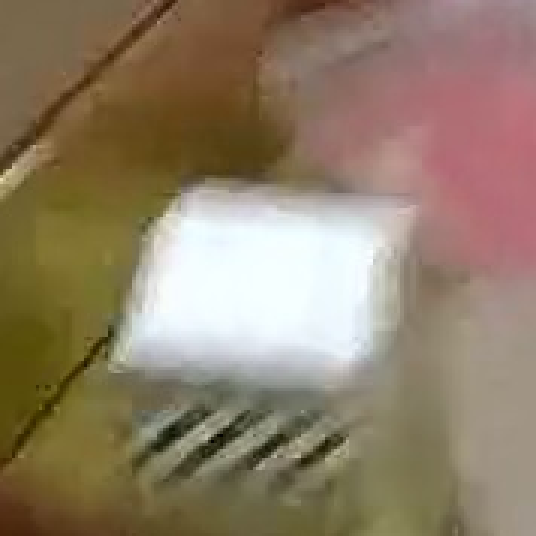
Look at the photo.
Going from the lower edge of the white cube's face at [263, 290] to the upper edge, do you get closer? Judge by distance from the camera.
no
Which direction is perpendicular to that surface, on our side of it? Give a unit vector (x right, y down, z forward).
x=-0.01, y=-0.70, z=-0.72
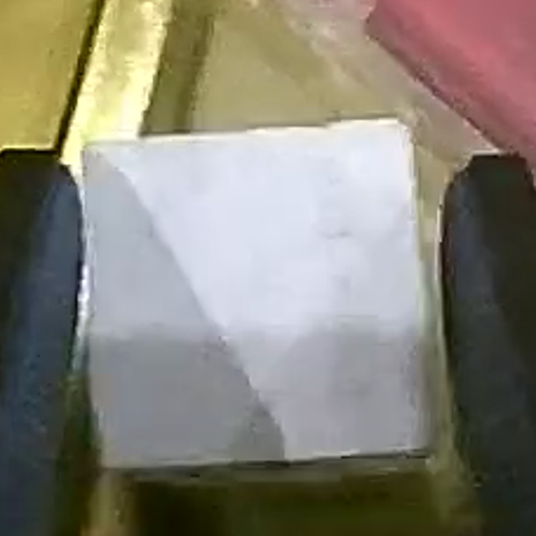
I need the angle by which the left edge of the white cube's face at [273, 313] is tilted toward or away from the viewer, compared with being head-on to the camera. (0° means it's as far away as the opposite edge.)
3 degrees away
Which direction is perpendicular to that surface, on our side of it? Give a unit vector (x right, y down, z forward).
x=-0.06, y=-0.10, z=-0.99
